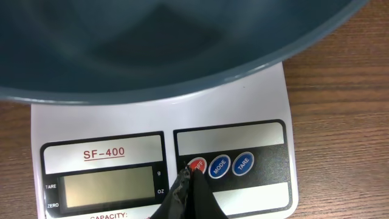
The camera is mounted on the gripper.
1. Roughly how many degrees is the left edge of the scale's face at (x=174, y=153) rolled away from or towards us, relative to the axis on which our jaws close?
Towards by 5°
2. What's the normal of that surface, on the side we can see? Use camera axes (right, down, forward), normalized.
[0.08, -0.04, -1.00]
